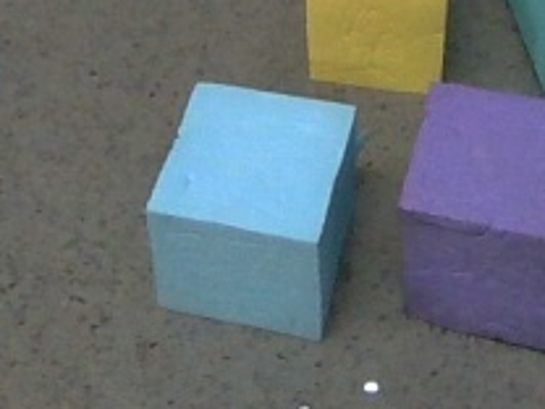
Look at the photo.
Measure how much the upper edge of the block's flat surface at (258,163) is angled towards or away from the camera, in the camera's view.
Away by 36 degrees
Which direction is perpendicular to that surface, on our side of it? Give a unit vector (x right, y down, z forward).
(-0.07, -0.56, -0.82)
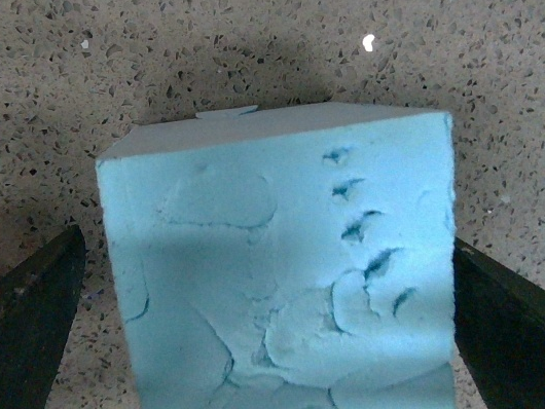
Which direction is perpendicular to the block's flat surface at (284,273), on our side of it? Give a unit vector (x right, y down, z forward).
(0.21, 0.22, -0.95)
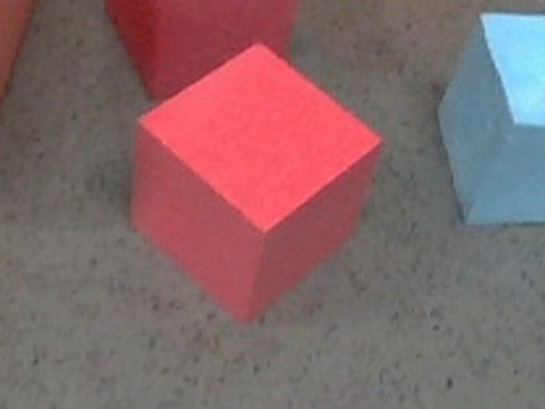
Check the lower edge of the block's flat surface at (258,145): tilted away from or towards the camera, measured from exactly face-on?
Towards
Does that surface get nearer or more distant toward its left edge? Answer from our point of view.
Nearer
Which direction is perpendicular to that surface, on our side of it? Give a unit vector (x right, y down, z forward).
(0.15, -0.60, -0.78)
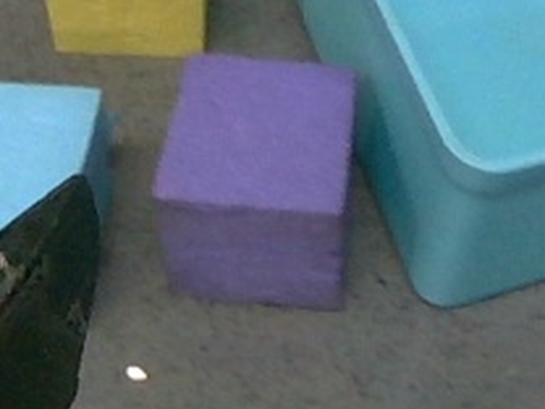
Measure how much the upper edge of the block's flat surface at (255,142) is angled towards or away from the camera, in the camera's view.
Away by 34 degrees
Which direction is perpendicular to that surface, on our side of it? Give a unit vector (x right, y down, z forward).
(-0.02, -0.52, -0.85)
